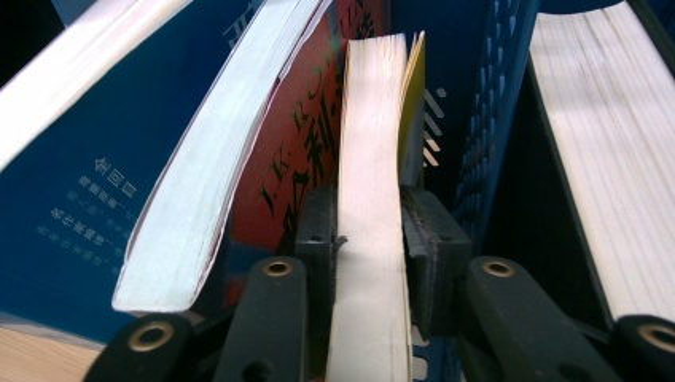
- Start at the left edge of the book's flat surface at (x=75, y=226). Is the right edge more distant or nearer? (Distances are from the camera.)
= more distant
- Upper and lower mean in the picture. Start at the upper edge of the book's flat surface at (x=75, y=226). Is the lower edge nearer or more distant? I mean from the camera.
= more distant
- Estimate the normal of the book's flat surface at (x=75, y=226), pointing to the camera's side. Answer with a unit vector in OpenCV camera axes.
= [0.92, 0.09, -0.38]
